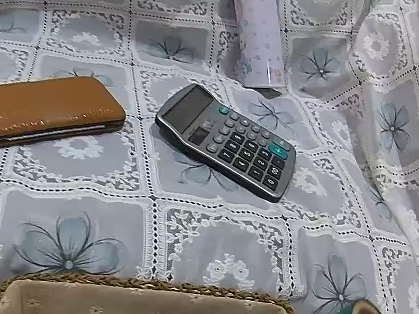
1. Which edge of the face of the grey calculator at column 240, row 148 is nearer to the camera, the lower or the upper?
Lower.
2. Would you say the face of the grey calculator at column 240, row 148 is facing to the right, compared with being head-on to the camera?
Yes.
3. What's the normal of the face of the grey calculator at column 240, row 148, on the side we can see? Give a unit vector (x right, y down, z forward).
[0.37, -0.75, -0.55]
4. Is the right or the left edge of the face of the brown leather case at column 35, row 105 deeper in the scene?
Right.
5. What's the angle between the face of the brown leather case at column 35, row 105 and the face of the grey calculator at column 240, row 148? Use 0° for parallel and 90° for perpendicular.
2°.
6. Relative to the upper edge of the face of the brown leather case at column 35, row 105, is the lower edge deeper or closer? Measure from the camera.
Closer.
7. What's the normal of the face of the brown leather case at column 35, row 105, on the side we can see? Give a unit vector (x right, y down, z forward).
[0.39, -0.72, -0.57]
